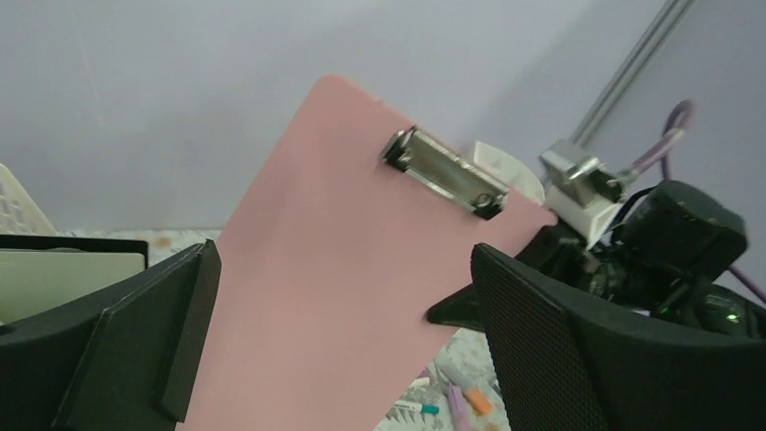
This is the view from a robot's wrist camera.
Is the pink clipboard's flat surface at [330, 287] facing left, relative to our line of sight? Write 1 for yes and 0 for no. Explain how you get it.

Normal (right, down, forward): x=0.24, y=0.46, z=-0.85
Result: 0

